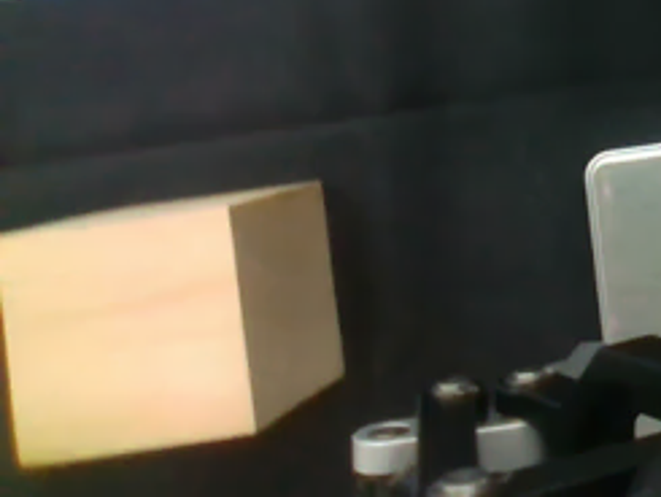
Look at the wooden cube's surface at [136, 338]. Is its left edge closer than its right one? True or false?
false

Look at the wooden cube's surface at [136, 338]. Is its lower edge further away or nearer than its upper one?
further away

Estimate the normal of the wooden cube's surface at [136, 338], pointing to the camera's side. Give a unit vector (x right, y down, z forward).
x=-0.33, y=0.13, z=-0.93

